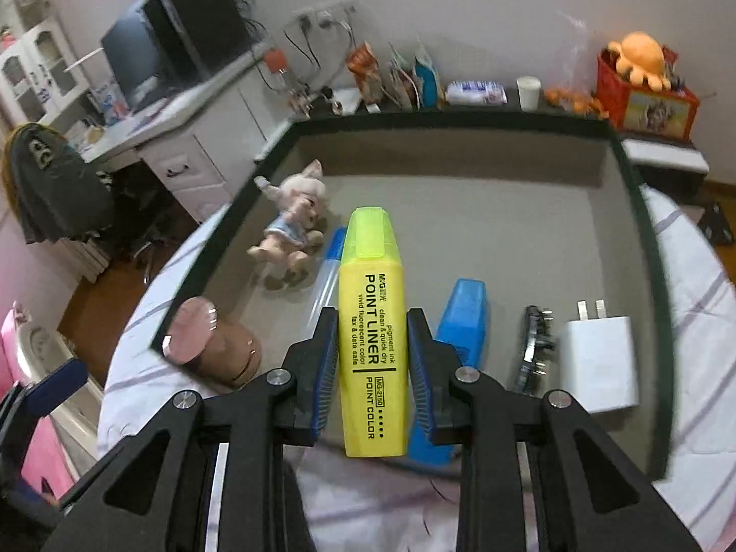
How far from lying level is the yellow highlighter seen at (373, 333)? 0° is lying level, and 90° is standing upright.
9 degrees

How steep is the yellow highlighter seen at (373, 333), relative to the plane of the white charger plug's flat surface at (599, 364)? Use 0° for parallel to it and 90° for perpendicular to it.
10 degrees

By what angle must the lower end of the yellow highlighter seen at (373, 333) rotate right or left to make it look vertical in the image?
turn it left by 1 degree

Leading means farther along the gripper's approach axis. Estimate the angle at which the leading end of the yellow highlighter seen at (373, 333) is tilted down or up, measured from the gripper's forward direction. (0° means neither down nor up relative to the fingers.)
up by 46 degrees

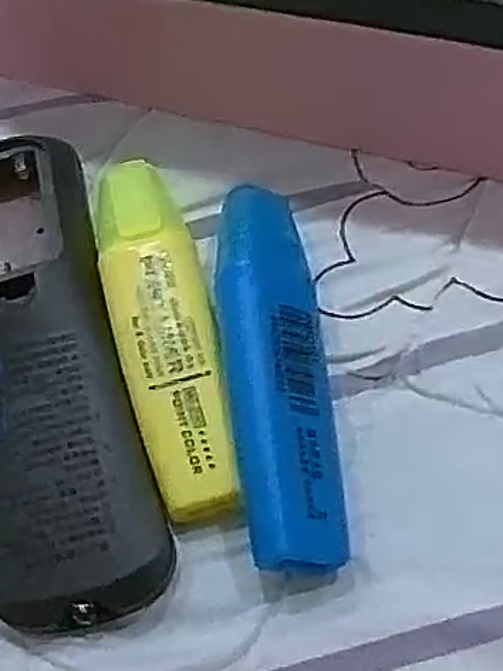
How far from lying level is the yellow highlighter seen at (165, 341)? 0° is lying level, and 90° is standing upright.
3 degrees

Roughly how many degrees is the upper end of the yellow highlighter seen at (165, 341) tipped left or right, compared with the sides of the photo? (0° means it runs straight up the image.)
left by 13 degrees

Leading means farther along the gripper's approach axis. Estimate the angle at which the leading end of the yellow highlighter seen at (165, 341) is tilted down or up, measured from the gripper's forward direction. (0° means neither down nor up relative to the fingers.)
up by 30 degrees

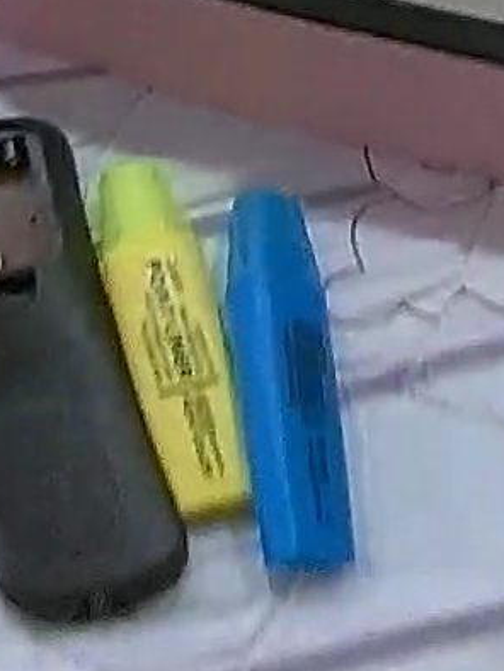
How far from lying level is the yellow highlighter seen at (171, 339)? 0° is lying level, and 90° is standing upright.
3 degrees

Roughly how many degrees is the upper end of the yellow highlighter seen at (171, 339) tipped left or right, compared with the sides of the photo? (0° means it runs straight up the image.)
left by 15 degrees

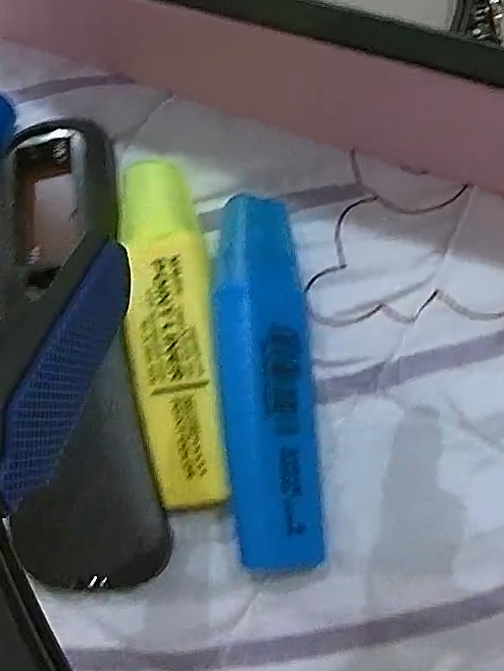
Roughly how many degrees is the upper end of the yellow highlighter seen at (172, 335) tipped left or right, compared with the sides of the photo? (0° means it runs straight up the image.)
left by 5 degrees

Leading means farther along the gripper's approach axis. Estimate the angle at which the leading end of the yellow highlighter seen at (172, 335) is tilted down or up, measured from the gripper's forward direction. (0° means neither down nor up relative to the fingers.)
up by 37 degrees

